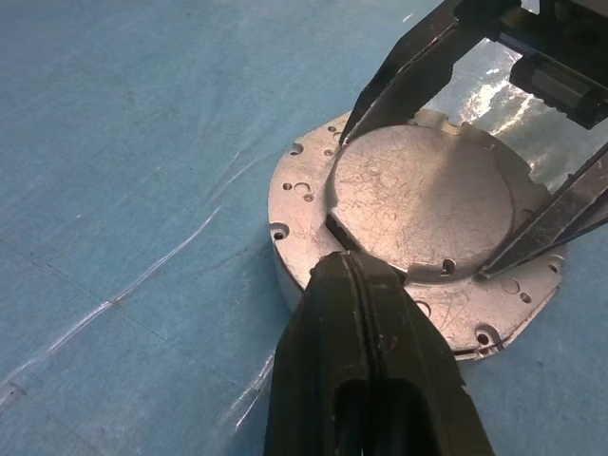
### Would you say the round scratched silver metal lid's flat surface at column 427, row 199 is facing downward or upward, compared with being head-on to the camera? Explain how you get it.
Normal (right, down, forward): x=0.04, y=-0.51, z=-0.86
Result: Up

